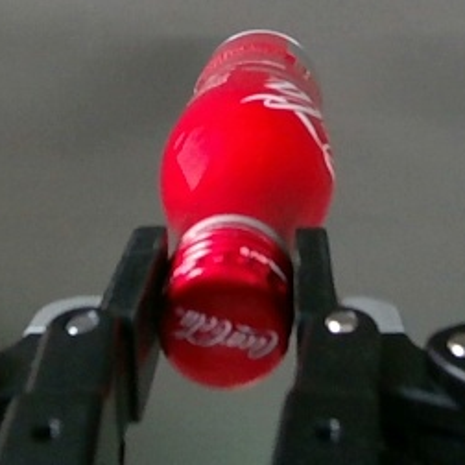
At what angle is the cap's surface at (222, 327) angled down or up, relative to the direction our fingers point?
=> Down by 1 deg.
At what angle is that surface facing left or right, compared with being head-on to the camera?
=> Left by 5 deg.
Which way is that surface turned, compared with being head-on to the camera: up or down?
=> Down.
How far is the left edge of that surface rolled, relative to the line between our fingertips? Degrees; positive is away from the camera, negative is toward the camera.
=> 1
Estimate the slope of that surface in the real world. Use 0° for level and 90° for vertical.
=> 6 deg.
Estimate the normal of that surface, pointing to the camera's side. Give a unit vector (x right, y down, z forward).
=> (-0.06, 0.41, -0.91)
